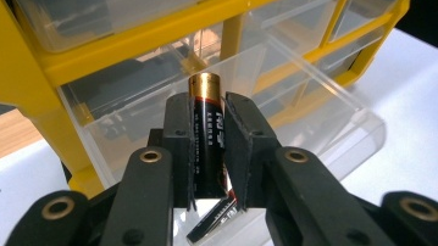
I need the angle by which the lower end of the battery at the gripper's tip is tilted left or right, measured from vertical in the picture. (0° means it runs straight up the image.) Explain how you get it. Ends: lower (210, 198); upper (207, 73)
Result: right by 1°
